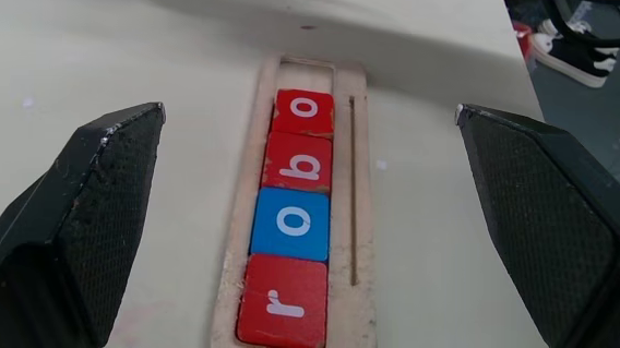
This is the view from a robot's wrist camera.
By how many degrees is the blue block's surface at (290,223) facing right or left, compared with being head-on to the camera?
Right by 6 deg
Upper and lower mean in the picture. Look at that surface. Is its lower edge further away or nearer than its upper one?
Nearer
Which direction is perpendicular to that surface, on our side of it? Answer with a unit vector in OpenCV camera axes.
(0.12, -0.58, -0.81)
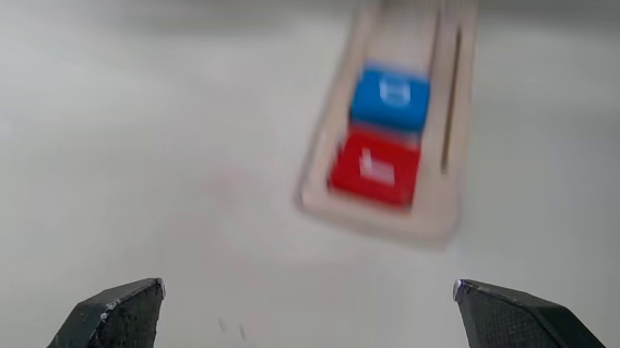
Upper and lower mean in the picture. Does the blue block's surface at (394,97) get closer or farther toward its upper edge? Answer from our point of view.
Farther
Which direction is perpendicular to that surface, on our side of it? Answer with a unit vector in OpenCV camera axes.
(0.10, -0.68, -0.72)
